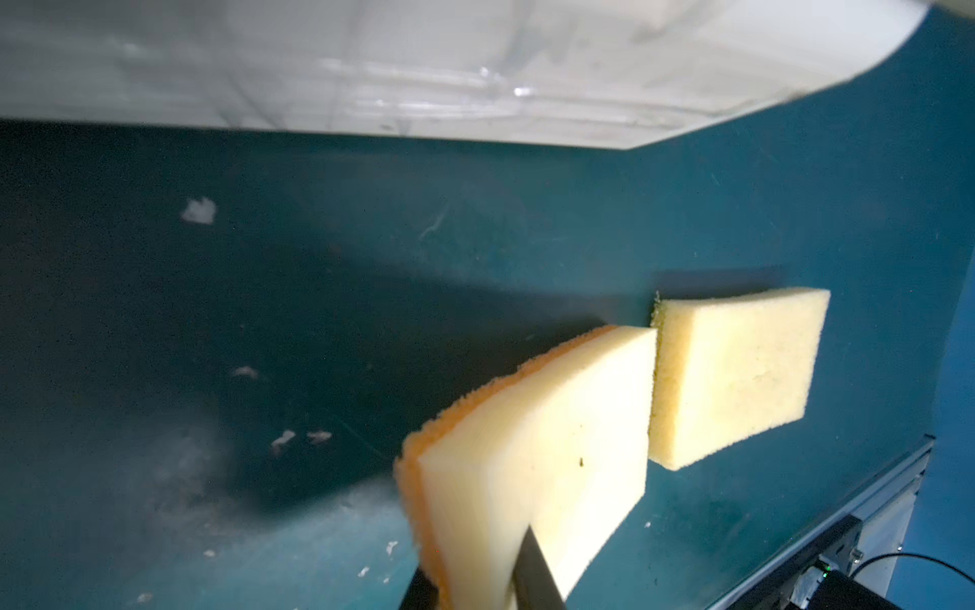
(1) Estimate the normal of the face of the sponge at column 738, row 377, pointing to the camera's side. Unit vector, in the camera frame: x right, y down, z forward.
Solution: (0.44, 0.16, -0.88)
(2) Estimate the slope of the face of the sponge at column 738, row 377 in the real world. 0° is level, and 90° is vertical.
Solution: 0°
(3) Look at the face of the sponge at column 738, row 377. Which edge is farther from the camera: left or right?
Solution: right
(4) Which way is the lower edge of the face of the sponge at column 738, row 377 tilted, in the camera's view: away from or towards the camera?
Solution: away
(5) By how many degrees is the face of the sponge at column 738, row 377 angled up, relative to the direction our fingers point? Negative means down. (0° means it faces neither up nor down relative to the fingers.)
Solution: 12
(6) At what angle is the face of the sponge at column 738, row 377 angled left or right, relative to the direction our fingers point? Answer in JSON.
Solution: {"direction": "right", "degrees": 26}
